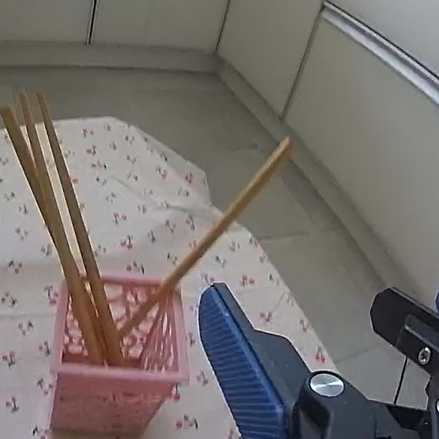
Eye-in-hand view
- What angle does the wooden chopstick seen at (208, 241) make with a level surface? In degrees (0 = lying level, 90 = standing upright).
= 53°
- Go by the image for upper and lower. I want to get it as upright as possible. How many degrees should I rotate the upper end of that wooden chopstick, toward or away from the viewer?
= Turn it 33° toward the viewer
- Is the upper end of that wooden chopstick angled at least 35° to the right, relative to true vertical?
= No
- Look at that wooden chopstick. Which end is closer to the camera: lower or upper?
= Upper
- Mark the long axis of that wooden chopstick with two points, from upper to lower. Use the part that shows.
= (292, 140) and (118, 336)
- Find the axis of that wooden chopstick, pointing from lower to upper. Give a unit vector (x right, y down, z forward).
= [0.66, -0.75, -0.11]
